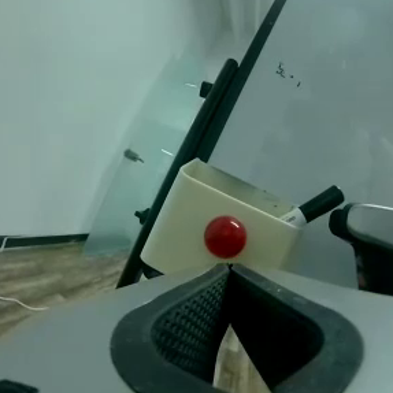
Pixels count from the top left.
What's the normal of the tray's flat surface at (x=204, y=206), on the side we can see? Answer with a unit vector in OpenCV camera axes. (-0.18, -0.01, -0.98)
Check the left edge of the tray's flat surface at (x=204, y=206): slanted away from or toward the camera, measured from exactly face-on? away
